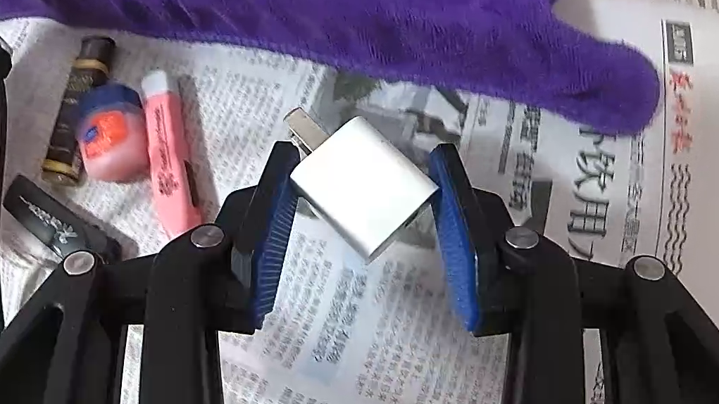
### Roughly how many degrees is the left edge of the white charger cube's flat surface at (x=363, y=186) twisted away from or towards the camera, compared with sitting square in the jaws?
4 degrees away.

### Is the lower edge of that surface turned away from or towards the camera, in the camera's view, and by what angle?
14 degrees towards.

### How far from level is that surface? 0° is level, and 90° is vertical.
5 degrees.

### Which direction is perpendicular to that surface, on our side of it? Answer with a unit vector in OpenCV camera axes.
[-0.08, -0.21, -0.98]

